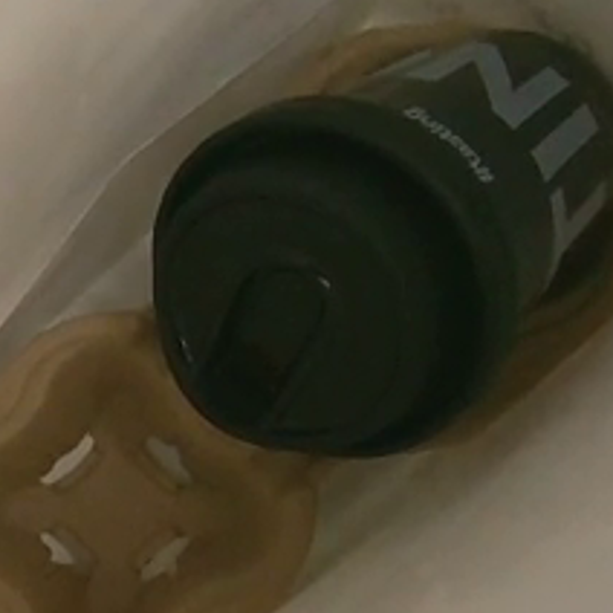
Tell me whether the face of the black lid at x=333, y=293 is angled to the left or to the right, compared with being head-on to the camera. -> to the left
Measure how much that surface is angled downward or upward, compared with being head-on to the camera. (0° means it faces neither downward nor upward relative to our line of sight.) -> downward by 21°
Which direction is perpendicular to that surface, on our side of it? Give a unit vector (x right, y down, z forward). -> [-0.34, 0.35, -0.87]
